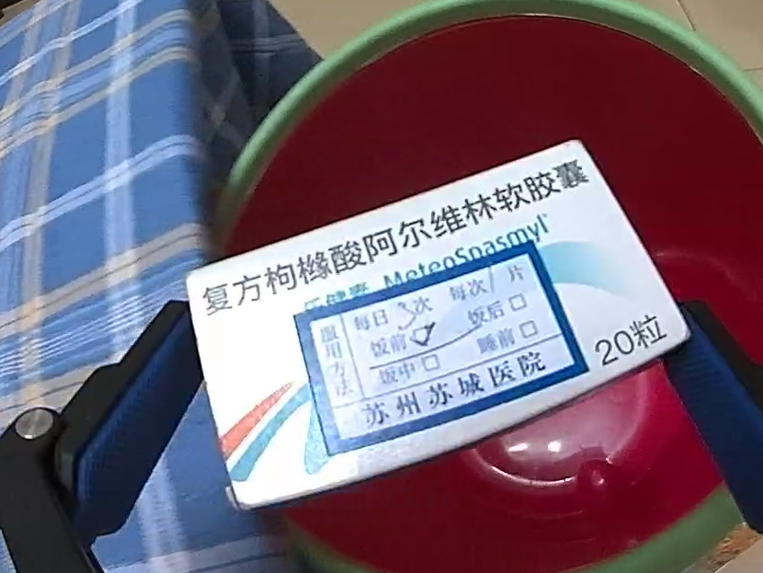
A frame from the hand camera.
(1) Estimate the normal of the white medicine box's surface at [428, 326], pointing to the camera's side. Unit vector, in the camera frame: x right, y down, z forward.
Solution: [-0.13, -0.36, -0.92]
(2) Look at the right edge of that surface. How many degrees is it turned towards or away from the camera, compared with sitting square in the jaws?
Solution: towards by 3°
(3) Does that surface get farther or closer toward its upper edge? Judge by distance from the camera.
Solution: farther
